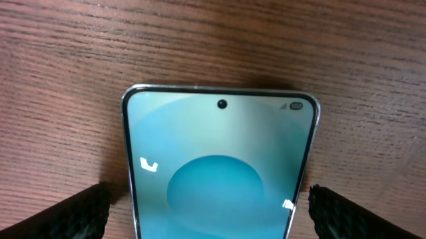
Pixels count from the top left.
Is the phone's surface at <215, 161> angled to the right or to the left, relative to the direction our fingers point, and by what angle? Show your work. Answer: Normal (right, down, forward): x=0.03, y=0.35, z=-0.94
Fingers: x=0.01, y=-0.44, z=0.90
Result: right by 2 degrees
